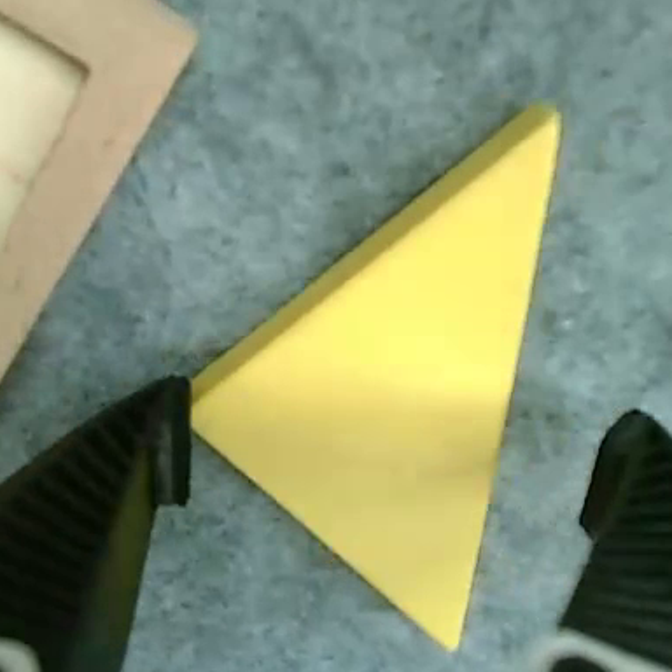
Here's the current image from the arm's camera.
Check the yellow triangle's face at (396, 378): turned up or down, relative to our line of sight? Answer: Down.
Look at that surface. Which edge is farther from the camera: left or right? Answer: The right edge.
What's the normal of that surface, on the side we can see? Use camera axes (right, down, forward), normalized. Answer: x=0.07, y=0.52, z=-0.85
